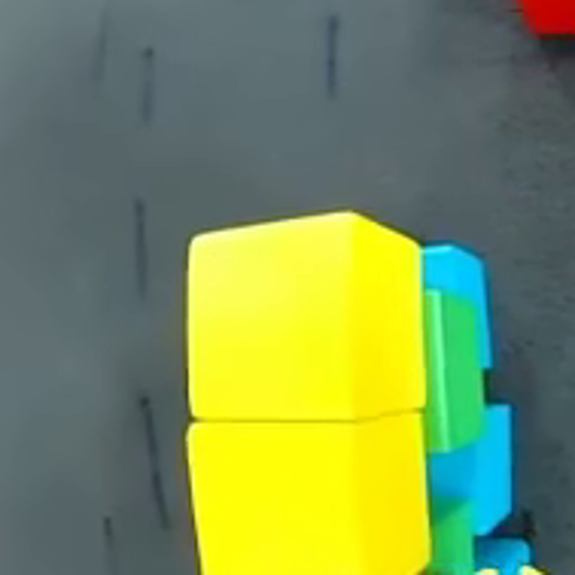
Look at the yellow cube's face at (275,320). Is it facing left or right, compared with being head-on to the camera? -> left
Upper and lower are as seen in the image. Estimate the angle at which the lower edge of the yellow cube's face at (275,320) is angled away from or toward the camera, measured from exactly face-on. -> toward the camera by 6 degrees
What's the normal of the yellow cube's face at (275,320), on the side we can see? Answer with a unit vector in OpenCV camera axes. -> [-0.50, -0.13, -0.86]
